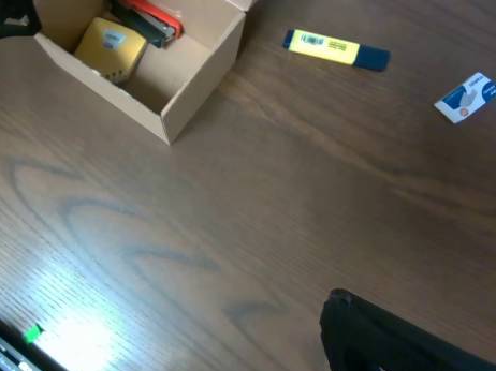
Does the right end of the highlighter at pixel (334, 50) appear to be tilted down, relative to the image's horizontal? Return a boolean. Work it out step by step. Ends: right (388, 62); left (285, 38)
Result: True
